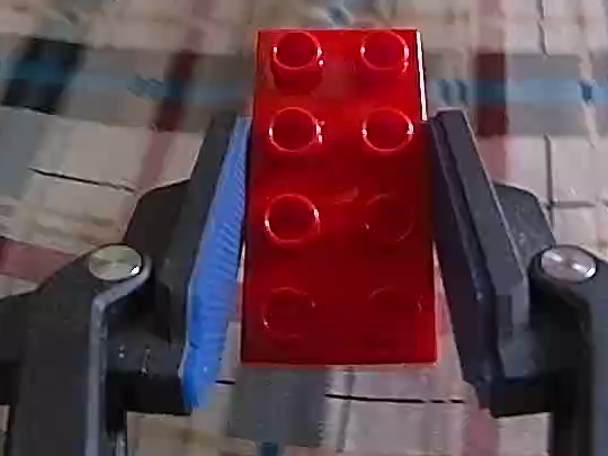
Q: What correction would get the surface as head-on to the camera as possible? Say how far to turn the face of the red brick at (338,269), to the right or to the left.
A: turn it 4 degrees right
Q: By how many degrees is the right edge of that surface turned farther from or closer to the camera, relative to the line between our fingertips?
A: 5 degrees closer
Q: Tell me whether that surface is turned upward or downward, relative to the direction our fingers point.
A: up
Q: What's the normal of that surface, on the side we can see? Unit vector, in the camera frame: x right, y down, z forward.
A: x=-0.12, y=-0.06, z=-0.99
